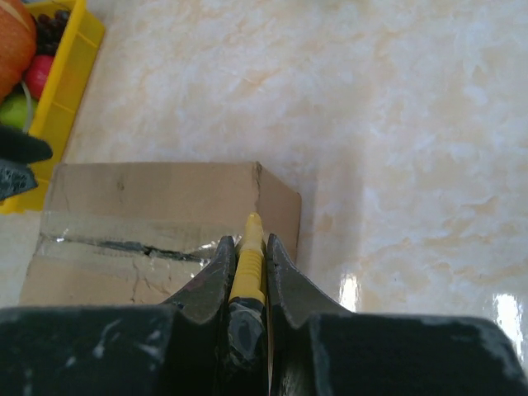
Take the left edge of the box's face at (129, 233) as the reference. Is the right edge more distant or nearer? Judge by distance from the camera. Nearer.
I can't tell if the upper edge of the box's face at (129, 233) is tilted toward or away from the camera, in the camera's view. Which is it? Away from the camera.
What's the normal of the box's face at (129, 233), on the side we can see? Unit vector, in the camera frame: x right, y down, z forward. (-0.40, -0.21, -0.89)
